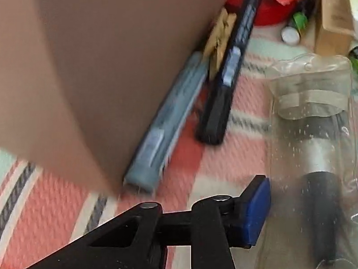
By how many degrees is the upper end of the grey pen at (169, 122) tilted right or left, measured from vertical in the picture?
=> 26 degrees right
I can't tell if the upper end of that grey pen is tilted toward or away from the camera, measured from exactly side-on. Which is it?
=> away
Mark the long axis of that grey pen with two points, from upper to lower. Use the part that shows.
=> (205, 54) and (137, 191)
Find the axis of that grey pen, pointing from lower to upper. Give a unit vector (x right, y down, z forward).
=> x=0.35, y=-0.74, z=0.57
